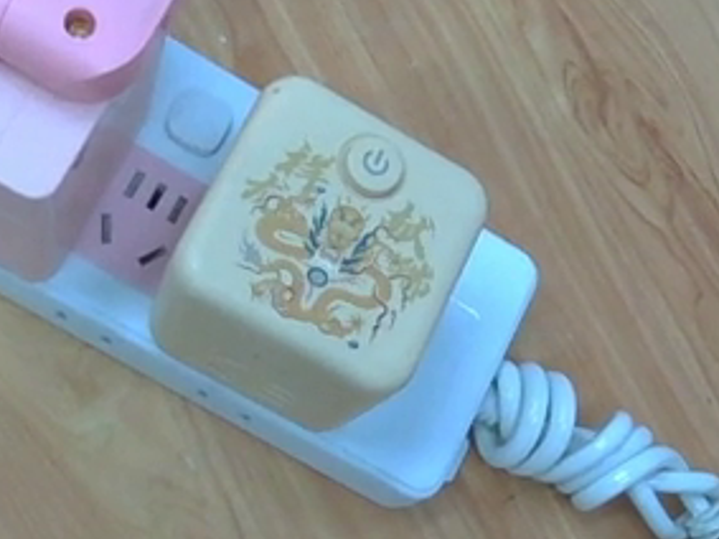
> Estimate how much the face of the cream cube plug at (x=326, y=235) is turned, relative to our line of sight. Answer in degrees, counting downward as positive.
-19
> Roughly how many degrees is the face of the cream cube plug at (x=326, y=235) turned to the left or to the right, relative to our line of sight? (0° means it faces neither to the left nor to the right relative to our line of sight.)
to the right by 15°
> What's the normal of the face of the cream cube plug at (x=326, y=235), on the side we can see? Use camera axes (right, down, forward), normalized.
[0.28, -0.29, -0.92]
